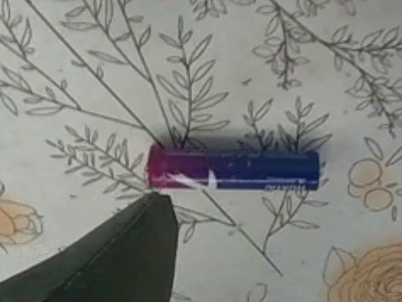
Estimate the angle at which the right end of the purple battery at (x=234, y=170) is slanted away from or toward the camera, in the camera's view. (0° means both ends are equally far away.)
0°
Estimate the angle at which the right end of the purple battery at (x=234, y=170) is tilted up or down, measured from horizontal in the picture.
1° down
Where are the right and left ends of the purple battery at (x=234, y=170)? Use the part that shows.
(x=319, y=171) and (x=146, y=168)
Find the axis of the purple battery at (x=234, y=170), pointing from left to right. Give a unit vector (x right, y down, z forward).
[1.00, 0.02, -0.04]
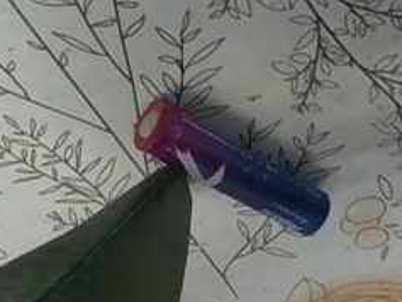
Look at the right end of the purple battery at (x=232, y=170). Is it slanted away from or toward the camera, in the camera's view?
away
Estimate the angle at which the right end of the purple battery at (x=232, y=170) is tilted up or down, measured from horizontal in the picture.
29° down
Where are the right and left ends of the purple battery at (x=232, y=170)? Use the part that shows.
(x=324, y=222) and (x=139, y=118)
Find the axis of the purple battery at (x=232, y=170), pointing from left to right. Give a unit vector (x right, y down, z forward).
[0.81, 0.46, 0.36]
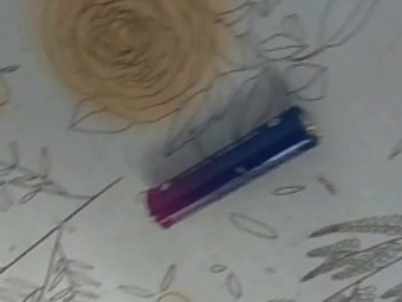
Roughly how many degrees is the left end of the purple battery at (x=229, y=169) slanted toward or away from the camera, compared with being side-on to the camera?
19° away
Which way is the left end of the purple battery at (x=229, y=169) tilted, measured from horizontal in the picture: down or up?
down
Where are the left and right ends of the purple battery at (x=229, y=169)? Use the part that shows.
(x=149, y=212) and (x=311, y=124)
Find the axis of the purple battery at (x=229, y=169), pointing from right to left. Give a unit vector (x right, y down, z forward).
[-0.82, 0.47, 0.34]
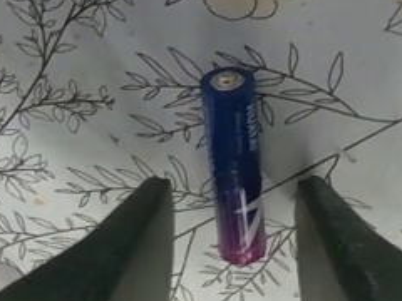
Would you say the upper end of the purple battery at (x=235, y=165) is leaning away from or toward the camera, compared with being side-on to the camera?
toward
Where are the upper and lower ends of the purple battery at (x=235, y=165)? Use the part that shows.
(x=228, y=66) and (x=242, y=265)
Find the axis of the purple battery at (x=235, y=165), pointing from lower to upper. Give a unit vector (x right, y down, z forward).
[-0.09, -0.81, -0.58]
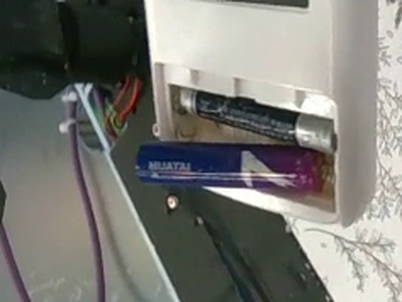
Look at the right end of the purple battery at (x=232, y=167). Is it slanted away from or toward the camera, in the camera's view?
toward
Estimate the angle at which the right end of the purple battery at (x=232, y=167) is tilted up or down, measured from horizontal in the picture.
3° down
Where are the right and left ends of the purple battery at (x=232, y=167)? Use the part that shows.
(x=328, y=172) and (x=136, y=162)
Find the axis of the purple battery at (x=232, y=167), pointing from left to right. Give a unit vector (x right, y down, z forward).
[0.96, 0.04, -0.29]
